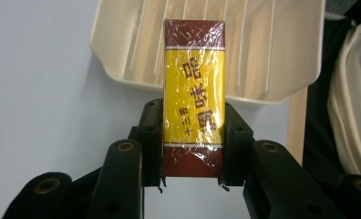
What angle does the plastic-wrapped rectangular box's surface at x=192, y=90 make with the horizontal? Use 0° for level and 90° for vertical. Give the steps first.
Normal (right, down, forward): (0.02, 0.01, -1.00)
Up: (0.03, -0.18, -0.98)
Result: 11 deg
